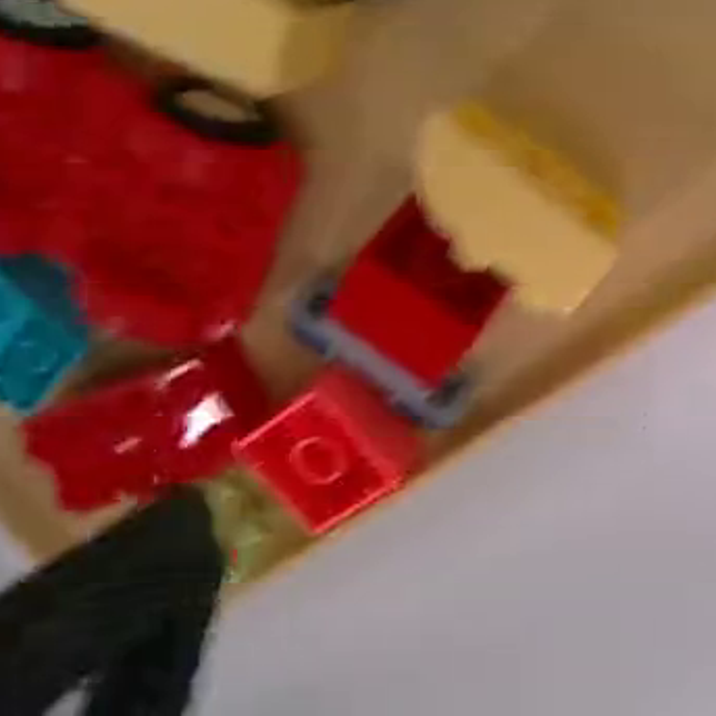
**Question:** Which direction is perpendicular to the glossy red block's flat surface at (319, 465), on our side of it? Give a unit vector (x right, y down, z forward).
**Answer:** (-0.32, 0.42, -0.85)

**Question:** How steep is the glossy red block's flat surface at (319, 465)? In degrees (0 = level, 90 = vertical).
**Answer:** 5 degrees

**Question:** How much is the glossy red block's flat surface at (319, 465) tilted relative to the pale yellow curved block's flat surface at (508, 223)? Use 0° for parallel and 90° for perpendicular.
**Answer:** 3 degrees

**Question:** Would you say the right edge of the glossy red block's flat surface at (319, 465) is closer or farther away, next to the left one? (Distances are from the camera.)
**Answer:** closer

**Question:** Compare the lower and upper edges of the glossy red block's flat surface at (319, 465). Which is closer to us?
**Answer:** upper

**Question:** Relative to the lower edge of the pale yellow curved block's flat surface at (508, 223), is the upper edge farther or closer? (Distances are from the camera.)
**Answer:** closer

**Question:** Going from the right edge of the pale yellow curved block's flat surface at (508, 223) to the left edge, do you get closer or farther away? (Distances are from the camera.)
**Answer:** farther away

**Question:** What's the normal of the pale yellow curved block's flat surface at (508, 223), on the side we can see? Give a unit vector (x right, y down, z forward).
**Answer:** (-0.36, 0.44, -0.82)

